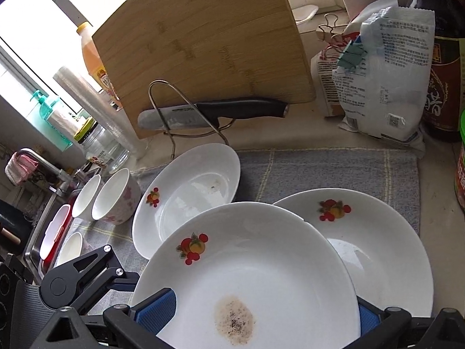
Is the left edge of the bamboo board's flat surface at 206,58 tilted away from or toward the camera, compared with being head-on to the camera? Away from the camera
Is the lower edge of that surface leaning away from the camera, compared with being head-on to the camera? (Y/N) Y
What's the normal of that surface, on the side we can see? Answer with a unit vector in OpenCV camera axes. x=-0.49, y=0.53, z=-0.69
